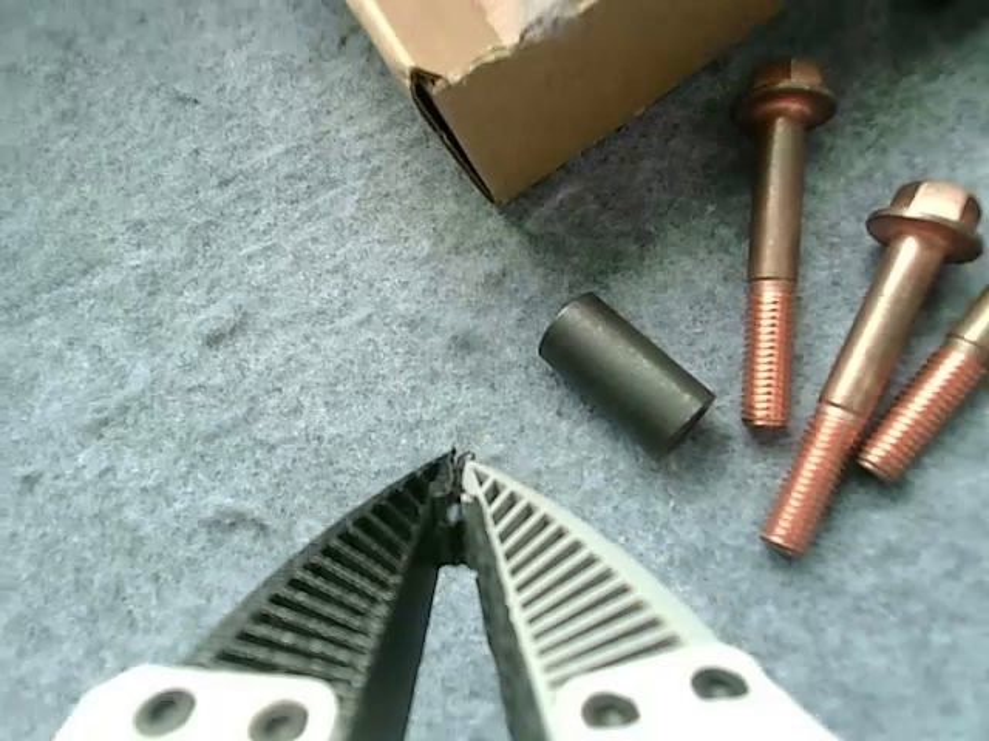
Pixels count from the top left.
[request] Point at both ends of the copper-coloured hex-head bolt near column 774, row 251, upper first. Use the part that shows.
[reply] column 785, row 59 and column 764, row 427
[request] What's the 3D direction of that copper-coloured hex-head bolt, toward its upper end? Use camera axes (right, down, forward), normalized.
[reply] (0.10, -0.99, 0.11)
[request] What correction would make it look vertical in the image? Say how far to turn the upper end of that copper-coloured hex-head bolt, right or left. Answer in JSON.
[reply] {"turn": "left", "degrees": 3}
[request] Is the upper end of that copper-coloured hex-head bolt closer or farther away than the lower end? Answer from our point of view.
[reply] Farther away
